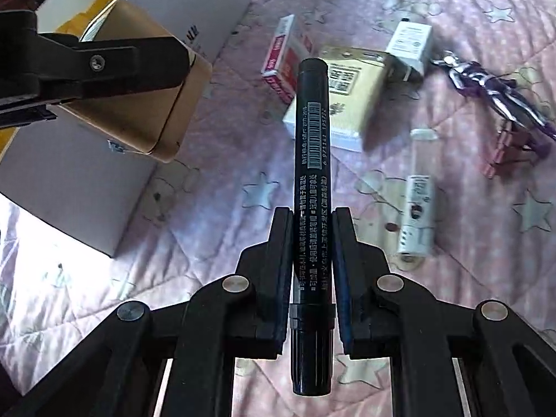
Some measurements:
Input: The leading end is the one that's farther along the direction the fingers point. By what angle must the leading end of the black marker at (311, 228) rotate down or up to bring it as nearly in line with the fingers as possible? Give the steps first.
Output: Ends: upper (311, 58); lower (312, 395)
Axis, lower to upper (right, down, forward): x=0.03, y=-0.96, z=0.26
Fingers: x=0.09, y=-0.47, z=0.88
Result: Turn it down by 46°.
